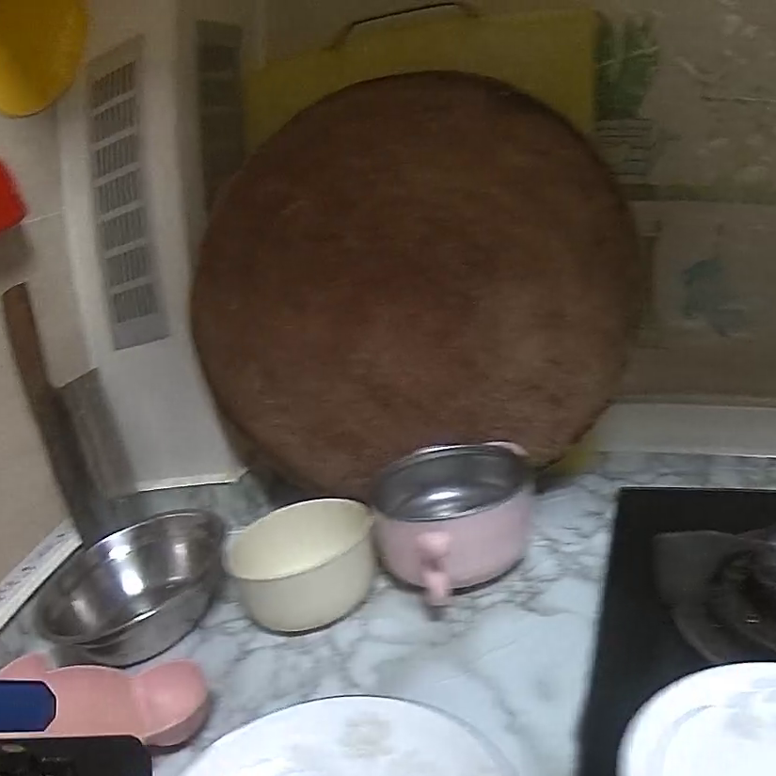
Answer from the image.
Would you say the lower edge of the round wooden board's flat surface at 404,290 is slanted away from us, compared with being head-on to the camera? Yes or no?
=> Yes
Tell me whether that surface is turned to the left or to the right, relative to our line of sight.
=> Left
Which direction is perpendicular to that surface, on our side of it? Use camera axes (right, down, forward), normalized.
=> x=-0.24, y=0.36, z=-0.90
